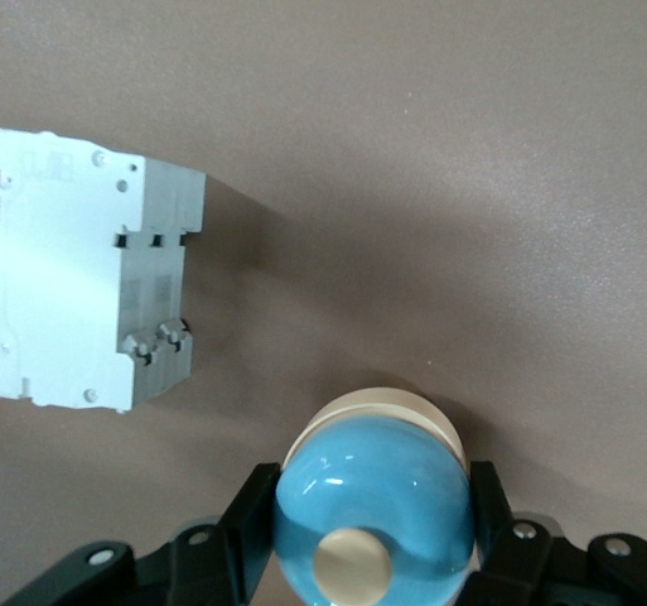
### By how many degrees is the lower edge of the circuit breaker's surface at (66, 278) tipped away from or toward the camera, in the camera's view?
7° away

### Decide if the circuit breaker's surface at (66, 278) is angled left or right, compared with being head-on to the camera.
left

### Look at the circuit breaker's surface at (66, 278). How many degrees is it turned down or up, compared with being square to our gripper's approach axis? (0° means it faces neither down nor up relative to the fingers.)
1° down

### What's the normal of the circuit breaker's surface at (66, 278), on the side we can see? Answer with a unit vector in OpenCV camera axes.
(-0.20, 0.14, -0.97)

